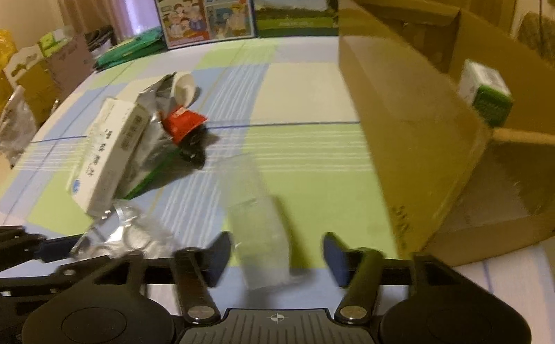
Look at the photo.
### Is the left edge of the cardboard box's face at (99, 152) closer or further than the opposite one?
Further

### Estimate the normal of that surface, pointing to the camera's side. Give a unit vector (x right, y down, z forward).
[-0.29, -0.32, -0.90]

